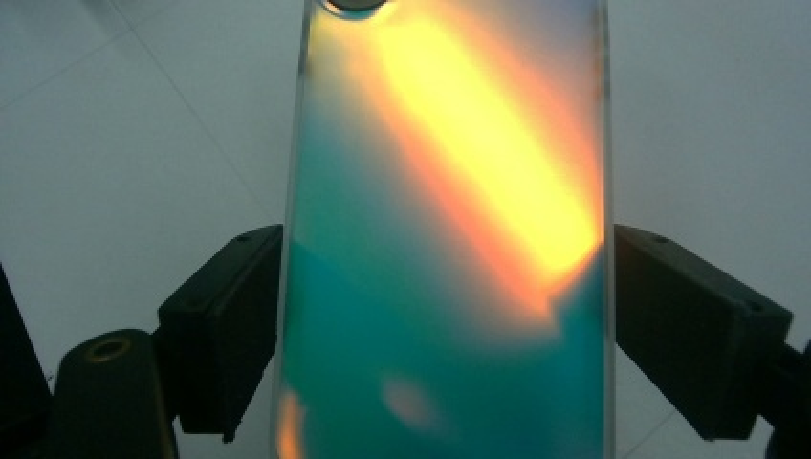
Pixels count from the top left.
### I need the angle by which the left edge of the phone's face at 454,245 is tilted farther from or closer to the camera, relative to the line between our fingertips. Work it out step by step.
Normal (right, down, forward): x=-0.02, y=-0.09, z=-1.00
Line between the fingertips: x=1.00, y=0.01, z=0.01
Result: 1° farther from the camera

